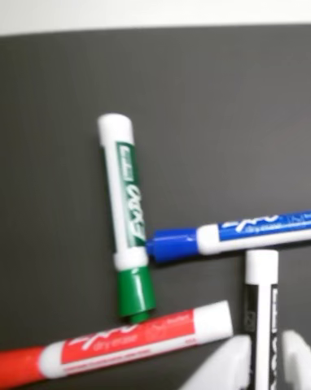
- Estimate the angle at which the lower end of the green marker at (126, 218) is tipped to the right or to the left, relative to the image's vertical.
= Right by 6°.
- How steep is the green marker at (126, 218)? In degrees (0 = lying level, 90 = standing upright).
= 4°.
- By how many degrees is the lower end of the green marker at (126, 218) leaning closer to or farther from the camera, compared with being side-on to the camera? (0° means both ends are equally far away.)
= Closer by 12°.
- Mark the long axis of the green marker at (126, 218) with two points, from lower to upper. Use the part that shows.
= (138, 322) and (115, 114)
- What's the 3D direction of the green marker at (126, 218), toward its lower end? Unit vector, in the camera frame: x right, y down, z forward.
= [0.11, 0.96, -0.25]
